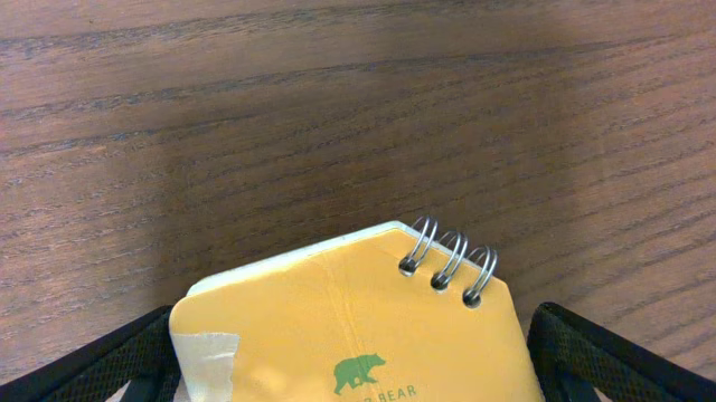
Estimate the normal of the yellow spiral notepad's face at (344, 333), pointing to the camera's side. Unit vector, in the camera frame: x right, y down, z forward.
x=0.07, y=-0.10, z=-0.99
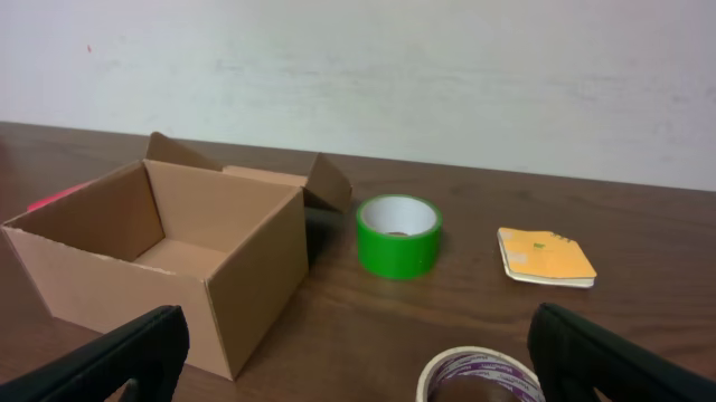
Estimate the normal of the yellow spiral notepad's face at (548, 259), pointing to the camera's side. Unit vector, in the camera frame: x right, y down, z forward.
x=-0.03, y=-0.87, z=-0.50
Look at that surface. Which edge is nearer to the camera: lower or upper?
Lower
